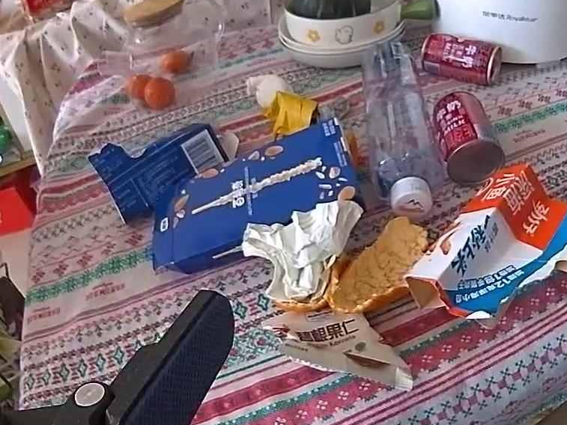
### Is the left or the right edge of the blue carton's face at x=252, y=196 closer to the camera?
The right edge

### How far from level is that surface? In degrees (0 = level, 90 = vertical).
13 deg

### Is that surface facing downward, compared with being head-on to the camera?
Nope

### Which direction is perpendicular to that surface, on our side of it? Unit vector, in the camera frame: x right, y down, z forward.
[-0.39, -0.57, -0.72]

